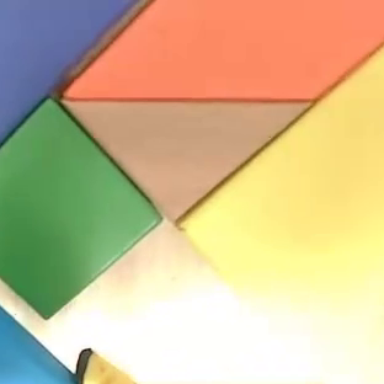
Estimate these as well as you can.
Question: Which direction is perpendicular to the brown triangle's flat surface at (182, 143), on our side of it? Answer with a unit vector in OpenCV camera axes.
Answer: (0.27, 0.33, -0.91)

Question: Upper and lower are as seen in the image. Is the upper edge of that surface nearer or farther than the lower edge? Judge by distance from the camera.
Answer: nearer

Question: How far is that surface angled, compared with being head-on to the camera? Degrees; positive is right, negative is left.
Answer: 15

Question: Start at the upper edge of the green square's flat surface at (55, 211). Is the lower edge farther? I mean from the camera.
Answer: yes

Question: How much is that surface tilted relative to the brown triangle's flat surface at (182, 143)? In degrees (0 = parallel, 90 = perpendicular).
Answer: 4 degrees

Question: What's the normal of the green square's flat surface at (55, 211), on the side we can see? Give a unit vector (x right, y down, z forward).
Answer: (0.28, 0.27, -0.92)

